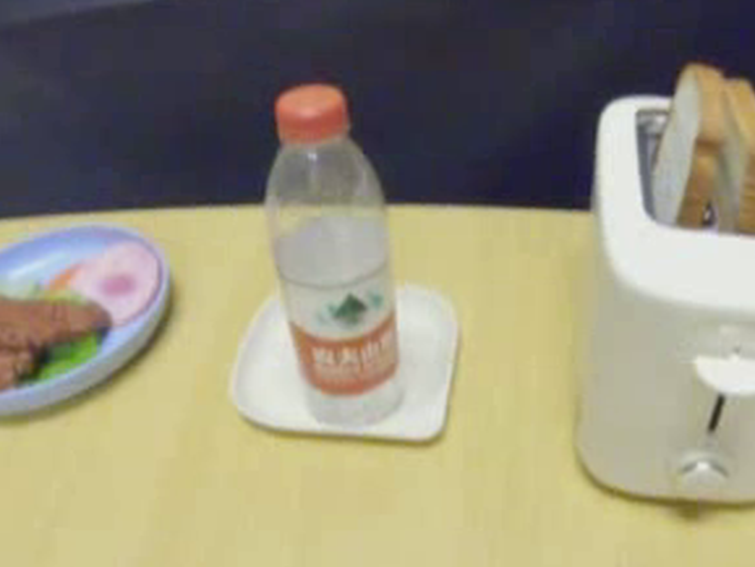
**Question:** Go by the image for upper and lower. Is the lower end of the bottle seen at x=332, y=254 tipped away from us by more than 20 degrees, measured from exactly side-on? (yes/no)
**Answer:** yes

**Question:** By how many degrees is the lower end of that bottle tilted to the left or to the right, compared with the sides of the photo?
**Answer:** right by 8 degrees

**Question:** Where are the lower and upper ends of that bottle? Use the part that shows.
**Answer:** x=359, y=425 and x=310, y=84

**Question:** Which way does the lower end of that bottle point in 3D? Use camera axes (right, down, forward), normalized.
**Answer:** x=0.08, y=0.82, z=0.57

